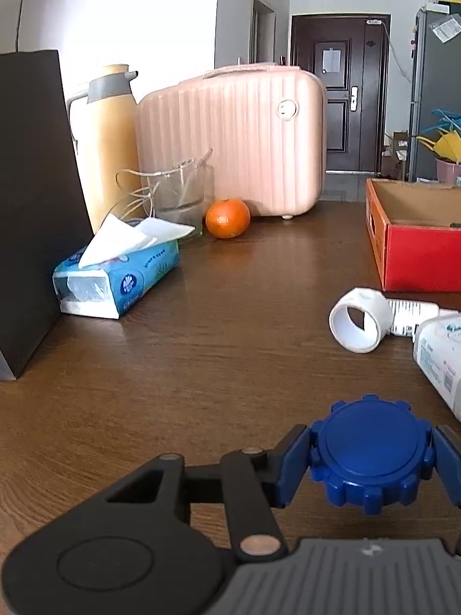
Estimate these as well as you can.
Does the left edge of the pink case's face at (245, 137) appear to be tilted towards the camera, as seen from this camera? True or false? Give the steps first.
Normal (right, down, forward): (-0.26, 0.52, -0.81)
Result: false

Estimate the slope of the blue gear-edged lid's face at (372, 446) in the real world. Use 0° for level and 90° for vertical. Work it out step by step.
Normal (right, down, forward): (-0.22, -0.84, -0.49)
Up: (-0.16, -0.86, -0.48)
Result: 4 degrees

